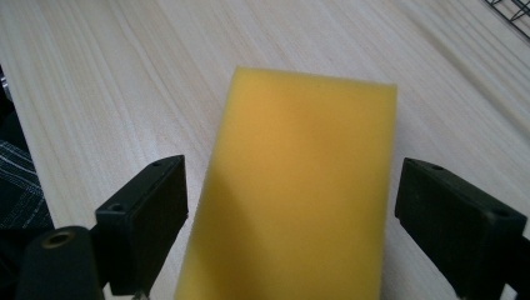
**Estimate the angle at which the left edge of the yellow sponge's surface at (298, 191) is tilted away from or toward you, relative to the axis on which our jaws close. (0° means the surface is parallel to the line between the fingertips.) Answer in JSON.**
{"direction": "away", "degrees": 7}

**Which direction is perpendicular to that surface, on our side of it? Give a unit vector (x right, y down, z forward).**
x=-0.11, y=-0.26, z=-0.96

